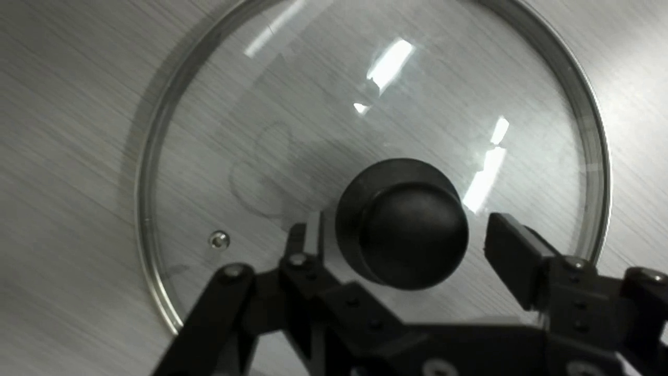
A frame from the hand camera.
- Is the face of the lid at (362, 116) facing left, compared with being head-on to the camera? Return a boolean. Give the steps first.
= Normal (right, down, forward): [0.10, 0.17, -0.98]
Result: False
